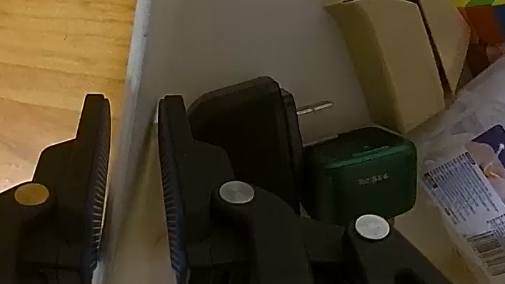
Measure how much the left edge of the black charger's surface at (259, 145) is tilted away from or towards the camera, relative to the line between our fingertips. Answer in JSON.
{"direction": "away", "degrees": 13}
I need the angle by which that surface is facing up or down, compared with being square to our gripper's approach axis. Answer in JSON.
{"direction": "up", "degrees": 29}
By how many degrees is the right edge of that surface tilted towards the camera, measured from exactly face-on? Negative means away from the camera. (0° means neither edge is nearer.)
-4
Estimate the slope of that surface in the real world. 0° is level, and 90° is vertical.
10°.
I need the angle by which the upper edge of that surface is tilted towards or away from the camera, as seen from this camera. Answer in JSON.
{"direction": "towards", "degrees": 6}
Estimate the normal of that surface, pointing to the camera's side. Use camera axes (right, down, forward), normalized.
x=0.06, y=0.09, z=-0.99
